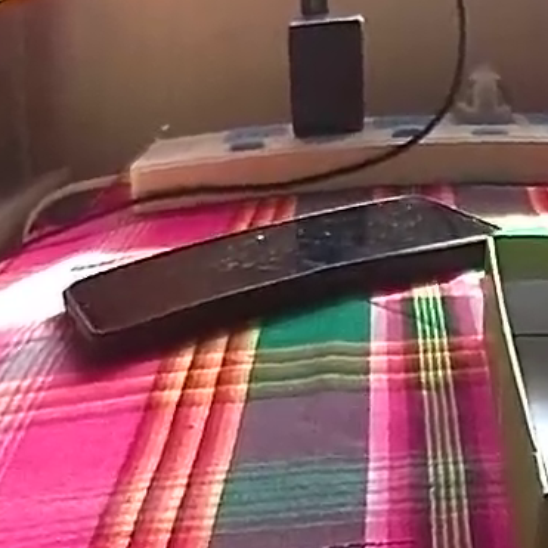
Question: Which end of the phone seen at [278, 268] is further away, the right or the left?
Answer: Right.

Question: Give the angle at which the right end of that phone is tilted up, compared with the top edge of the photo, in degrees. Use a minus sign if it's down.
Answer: 14

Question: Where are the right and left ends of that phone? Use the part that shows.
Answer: [491, 223] and [71, 332]

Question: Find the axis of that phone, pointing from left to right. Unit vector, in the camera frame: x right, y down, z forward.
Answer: [0.92, -0.22, 0.32]

